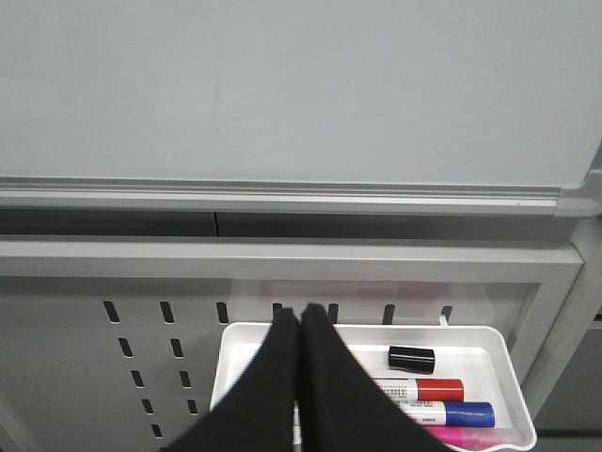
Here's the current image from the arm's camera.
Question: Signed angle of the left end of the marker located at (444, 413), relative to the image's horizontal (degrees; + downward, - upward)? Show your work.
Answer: Ends: left (397, 410); right (494, 415)
Result: -3

